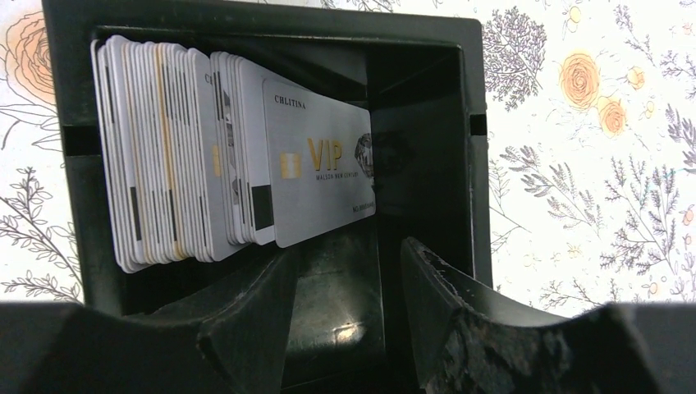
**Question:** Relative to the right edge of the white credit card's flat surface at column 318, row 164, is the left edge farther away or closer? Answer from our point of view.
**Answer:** closer

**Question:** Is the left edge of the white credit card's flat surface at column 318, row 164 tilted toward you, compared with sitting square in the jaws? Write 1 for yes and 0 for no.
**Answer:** 1

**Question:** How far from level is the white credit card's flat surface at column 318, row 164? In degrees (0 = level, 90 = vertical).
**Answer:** 44°

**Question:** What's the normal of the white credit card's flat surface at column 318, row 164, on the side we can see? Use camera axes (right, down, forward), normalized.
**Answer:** (0.89, 0.03, -0.45)

